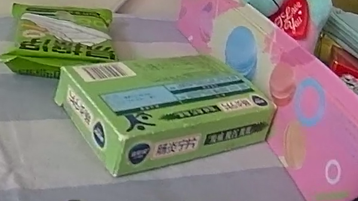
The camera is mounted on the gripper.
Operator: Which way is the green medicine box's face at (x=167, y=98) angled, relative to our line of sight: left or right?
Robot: Right
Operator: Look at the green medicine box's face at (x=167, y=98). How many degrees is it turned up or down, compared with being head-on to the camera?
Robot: Up by 59 deg
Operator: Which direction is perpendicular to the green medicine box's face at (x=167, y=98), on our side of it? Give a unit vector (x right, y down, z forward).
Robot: [0.25, -0.84, -0.49]
